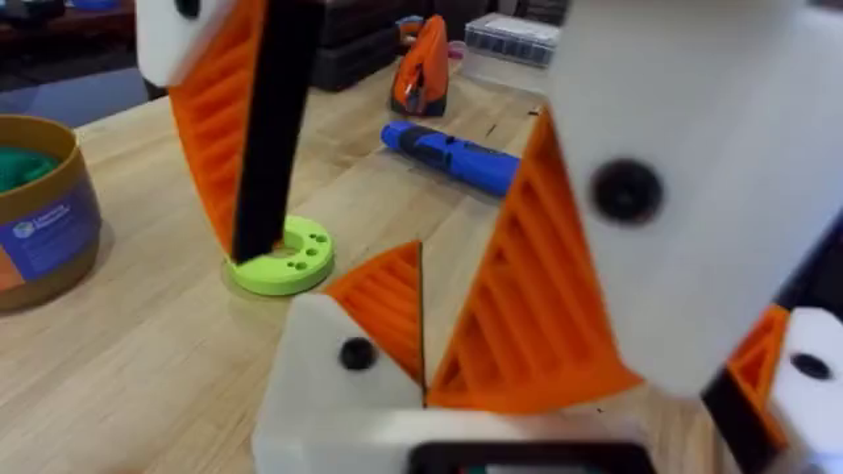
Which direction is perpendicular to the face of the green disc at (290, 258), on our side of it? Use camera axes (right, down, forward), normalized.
x=0.09, y=-0.78, z=-0.62
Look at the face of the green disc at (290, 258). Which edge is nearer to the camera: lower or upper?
lower
